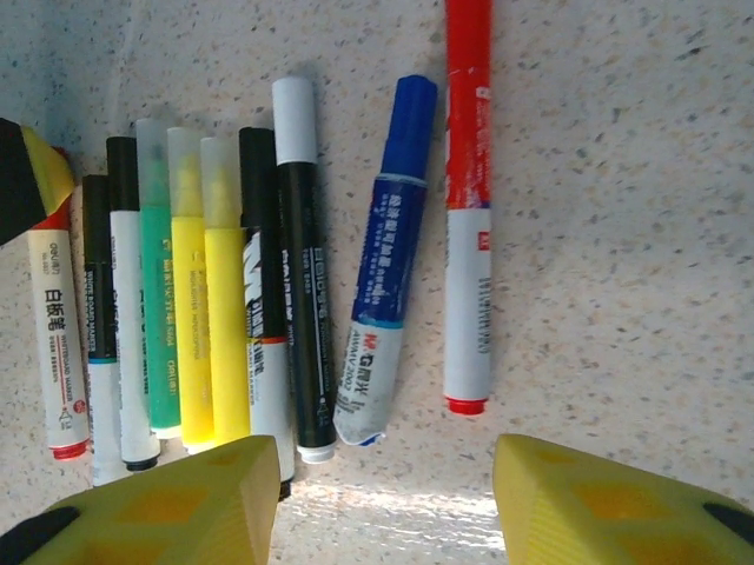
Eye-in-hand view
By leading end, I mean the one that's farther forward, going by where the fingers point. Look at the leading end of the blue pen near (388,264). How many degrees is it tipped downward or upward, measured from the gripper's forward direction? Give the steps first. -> Ends: upper (419,75); lower (358,446)
Axis, lower to upper (right, down, forward): (0.16, -0.98, -0.07)
Fingers: (0.01, -0.43, 0.90)
Result: Upward by 68 degrees
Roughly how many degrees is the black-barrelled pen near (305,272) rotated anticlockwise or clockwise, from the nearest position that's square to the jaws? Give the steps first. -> Ends: upper (291,75); lower (320,462)
Axis, lower to upper (right, down, forward): (-0.07, -1.00, -0.04)
Fingers: (0.01, -0.43, 0.90)
Result: Anticlockwise by 4 degrees
